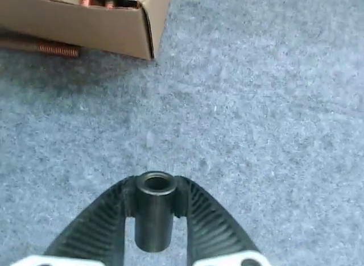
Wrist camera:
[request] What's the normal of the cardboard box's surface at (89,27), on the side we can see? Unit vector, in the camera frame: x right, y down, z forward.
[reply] x=-0.10, y=0.99, z=-0.08
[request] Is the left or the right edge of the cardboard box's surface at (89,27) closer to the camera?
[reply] The right edge.
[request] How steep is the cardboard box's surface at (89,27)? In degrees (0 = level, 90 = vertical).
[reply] 87°.
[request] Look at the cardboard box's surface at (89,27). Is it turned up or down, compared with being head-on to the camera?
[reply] Down.
